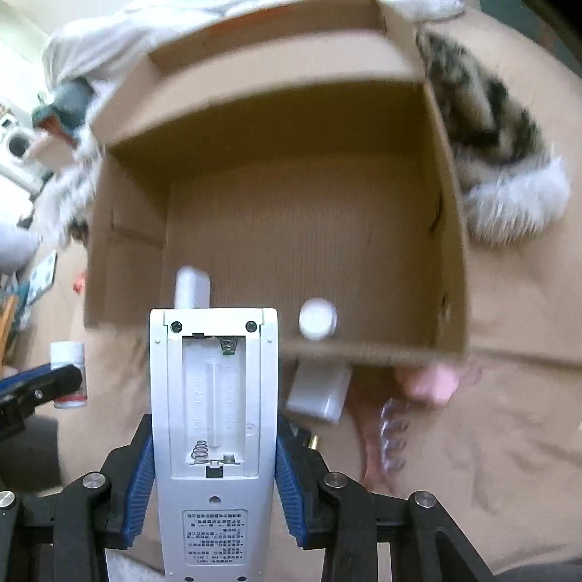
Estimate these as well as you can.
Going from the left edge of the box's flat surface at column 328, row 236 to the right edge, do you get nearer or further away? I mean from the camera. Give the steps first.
Normal (right, down, forward): x=-0.28, y=-0.14, z=-0.95
Result: nearer
